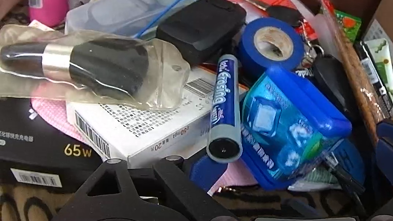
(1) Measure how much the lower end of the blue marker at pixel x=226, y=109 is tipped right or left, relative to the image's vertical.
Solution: left by 2 degrees
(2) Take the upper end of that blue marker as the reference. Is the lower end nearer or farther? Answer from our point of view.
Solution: nearer
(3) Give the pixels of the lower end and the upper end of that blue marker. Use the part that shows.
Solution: x=225, y=163 and x=229, y=54
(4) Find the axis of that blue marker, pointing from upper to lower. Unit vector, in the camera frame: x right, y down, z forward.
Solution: (-0.12, 0.56, -0.82)
